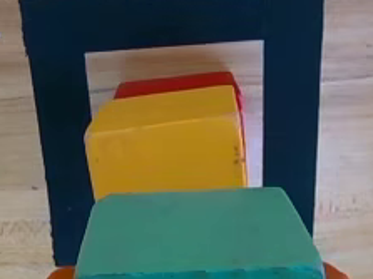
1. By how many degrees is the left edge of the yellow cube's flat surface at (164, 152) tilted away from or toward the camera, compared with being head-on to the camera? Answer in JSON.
{"direction": "away", "degrees": 2}
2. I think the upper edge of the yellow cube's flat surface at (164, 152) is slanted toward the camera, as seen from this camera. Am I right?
Yes
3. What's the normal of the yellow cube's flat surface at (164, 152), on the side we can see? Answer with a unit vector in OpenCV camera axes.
x=0.00, y=0.26, z=-0.97
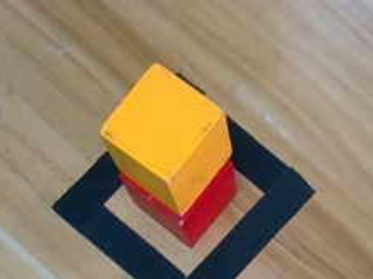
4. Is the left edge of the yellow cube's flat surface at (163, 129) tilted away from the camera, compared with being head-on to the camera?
Yes
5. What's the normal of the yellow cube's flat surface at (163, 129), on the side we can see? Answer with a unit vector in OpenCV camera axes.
x=-0.12, y=-0.41, z=-0.90
